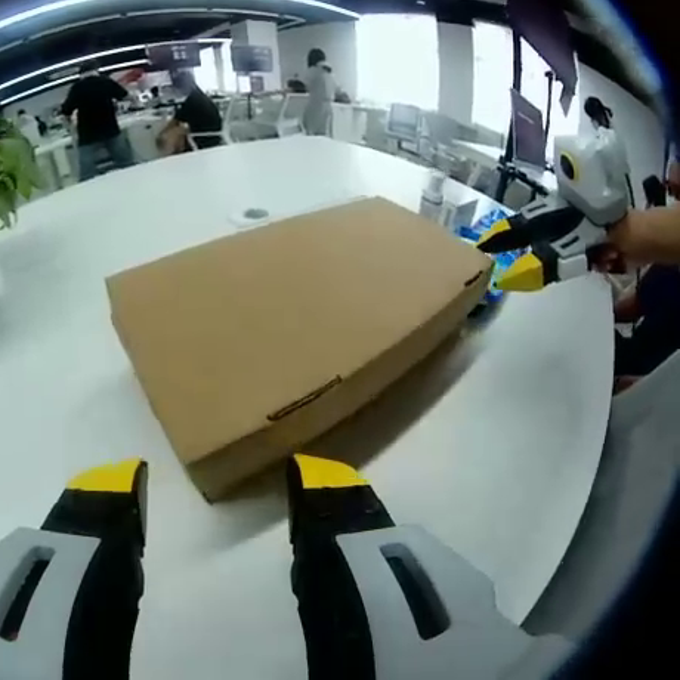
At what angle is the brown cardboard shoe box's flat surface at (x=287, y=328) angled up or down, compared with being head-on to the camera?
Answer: 45° up
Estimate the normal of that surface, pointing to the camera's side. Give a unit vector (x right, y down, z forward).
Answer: (0.20, -0.68, -0.71)
